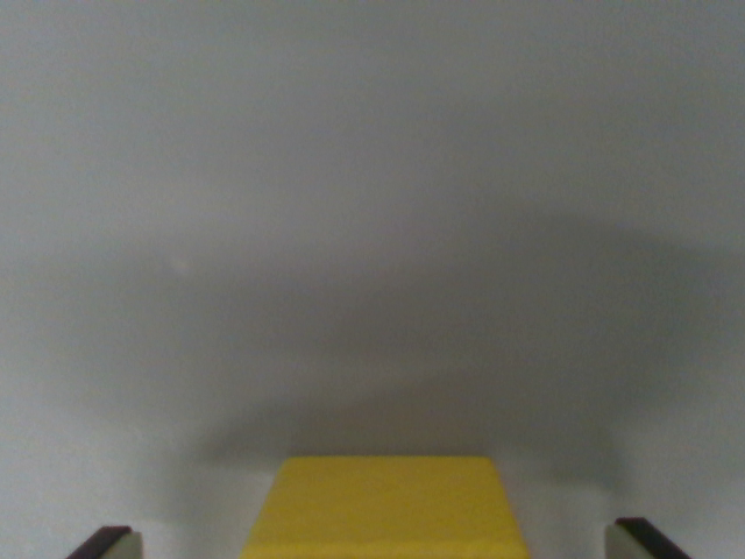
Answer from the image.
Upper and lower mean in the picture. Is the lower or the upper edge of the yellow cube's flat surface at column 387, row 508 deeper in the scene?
Upper.
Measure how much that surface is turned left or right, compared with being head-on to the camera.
2° right.
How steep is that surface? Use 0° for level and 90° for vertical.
87°.
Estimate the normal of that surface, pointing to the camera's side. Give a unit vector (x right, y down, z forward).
[0.01, -0.99, -0.11]
